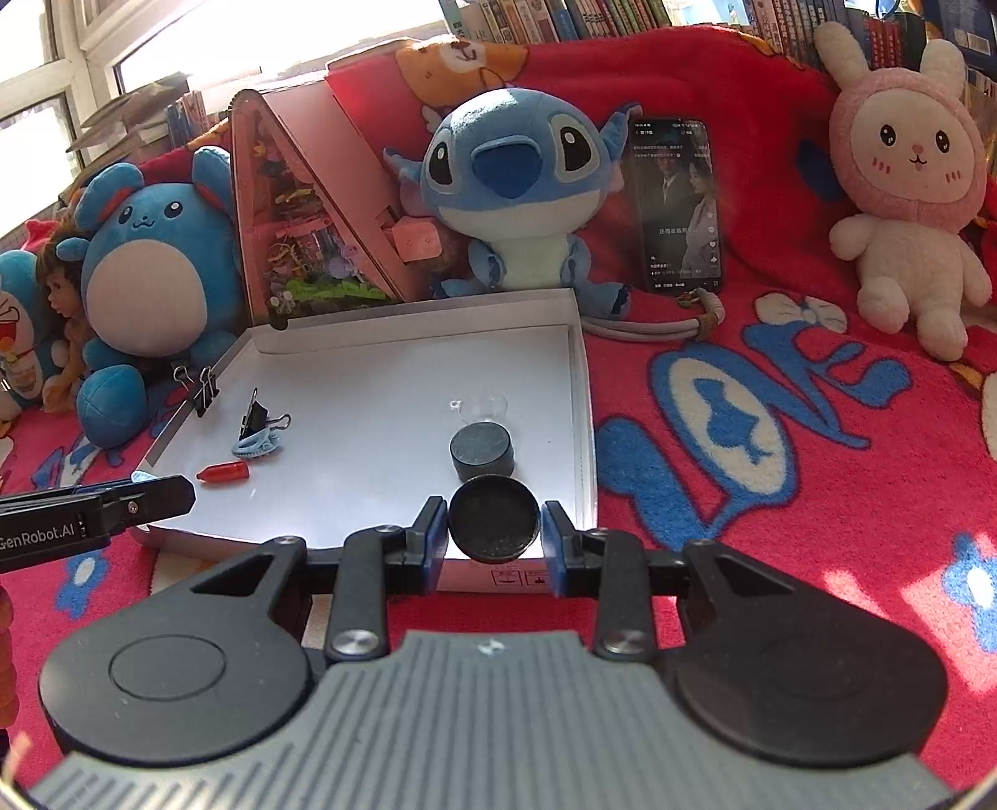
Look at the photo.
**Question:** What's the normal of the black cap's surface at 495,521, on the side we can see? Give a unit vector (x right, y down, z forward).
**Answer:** [-0.10, -0.44, -0.89]

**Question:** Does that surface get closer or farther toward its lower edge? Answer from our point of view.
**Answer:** closer

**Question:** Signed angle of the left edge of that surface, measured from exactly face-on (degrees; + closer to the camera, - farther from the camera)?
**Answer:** -6

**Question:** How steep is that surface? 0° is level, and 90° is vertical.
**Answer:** 22 degrees

